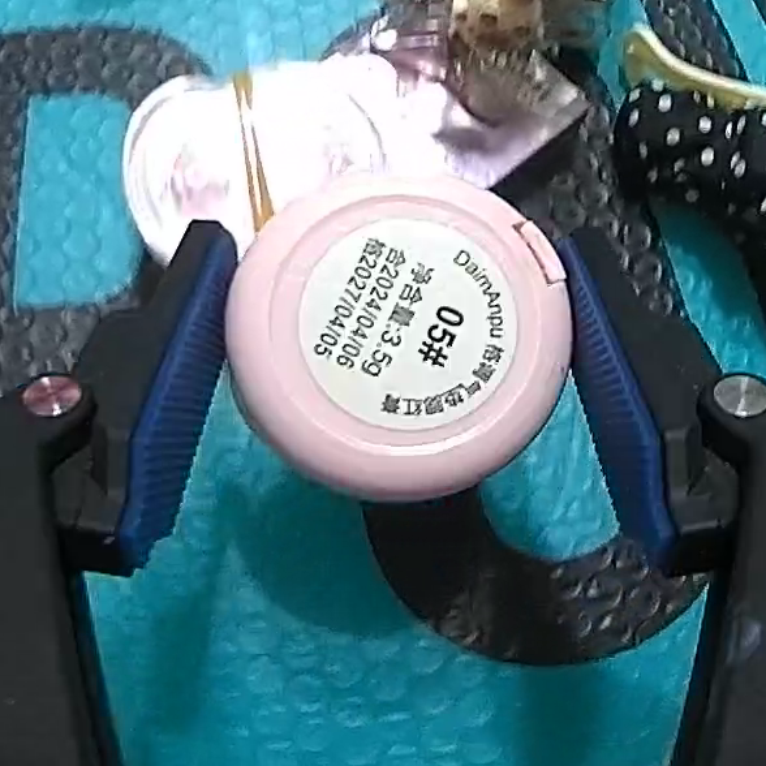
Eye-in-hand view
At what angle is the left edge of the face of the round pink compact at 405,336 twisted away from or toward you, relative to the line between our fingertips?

2 degrees toward me.

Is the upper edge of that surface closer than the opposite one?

No.

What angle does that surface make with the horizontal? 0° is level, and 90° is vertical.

5 degrees.

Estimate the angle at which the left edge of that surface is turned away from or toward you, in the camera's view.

4 degrees toward me.

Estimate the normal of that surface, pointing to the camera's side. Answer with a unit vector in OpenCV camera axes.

x=0.04, y=-0.14, z=-0.99

